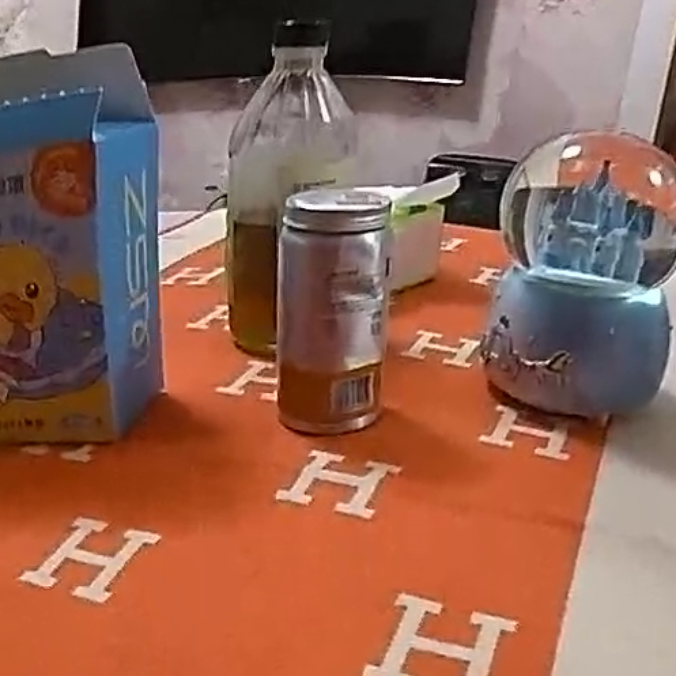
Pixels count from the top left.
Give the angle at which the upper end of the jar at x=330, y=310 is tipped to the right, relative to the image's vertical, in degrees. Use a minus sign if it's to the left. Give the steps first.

Ends: upper x=340, y=188; lower x=323, y=434
Result: 4

